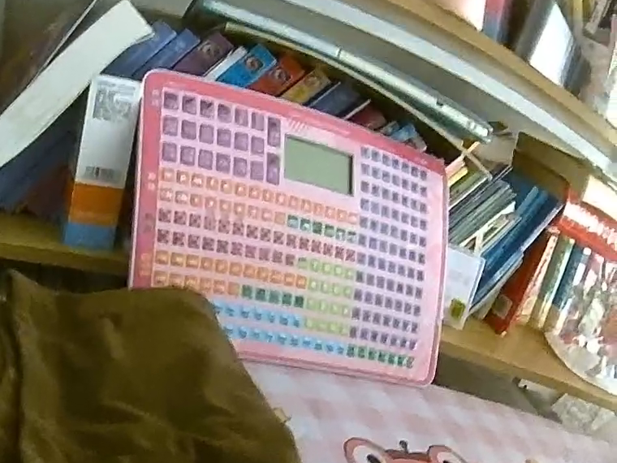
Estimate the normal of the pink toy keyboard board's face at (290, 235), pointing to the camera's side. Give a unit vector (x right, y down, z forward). [0.54, -0.07, -0.84]
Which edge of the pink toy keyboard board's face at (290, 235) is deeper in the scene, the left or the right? right
